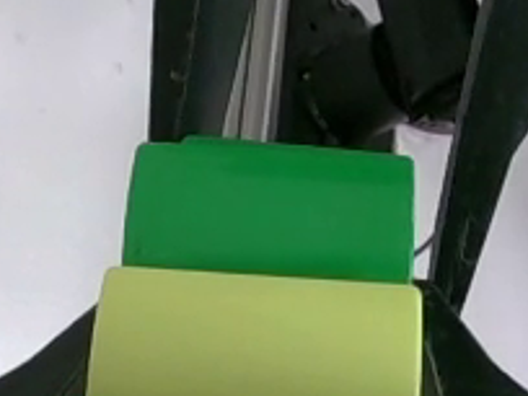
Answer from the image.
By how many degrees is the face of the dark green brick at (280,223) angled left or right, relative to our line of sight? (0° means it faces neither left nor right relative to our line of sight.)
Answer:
right by 1 degree
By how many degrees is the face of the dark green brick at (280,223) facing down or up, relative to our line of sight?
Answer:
up by 14 degrees
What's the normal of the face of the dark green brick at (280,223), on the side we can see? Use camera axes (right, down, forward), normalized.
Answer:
[0.00, -0.27, -0.96]
